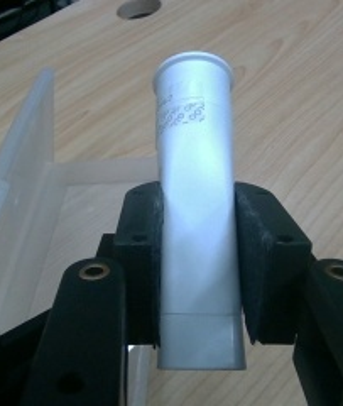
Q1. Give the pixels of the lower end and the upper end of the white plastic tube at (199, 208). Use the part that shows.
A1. (202, 368) and (195, 51)

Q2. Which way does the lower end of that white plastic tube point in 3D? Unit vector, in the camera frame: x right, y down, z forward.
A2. x=0.00, y=0.95, z=-0.30

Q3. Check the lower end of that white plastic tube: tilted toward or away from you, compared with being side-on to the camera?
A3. Toward.

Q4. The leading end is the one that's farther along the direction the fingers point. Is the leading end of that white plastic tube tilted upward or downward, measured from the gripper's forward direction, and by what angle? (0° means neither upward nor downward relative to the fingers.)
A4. 55 deg up.

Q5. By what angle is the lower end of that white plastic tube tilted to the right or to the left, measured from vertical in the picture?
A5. 1 deg right.

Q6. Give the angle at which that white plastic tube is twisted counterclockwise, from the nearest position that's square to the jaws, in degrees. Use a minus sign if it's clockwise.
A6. 0

